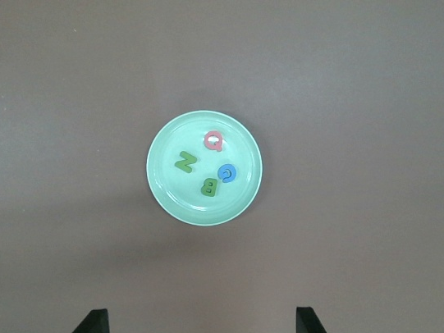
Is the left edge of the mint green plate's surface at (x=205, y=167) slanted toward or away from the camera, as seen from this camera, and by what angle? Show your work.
Normal (right, down, forward): (-0.02, 0.09, -1.00)
Result: Away by 4°.

